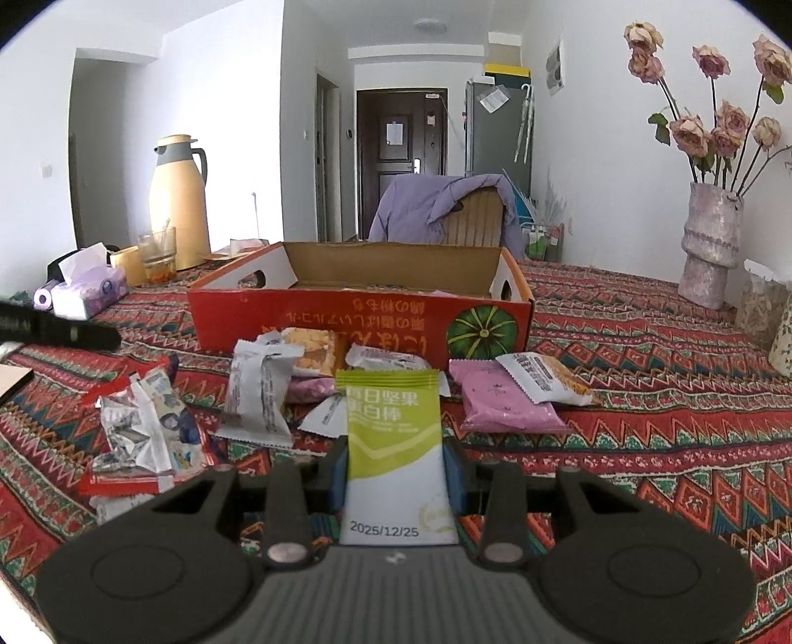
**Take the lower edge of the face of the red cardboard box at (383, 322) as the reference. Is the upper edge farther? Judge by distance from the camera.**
no

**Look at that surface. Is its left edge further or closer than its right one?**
further

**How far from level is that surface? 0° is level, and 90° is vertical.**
87 degrees

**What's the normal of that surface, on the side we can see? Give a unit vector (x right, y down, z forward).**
(-0.17, 0.43, -0.89)

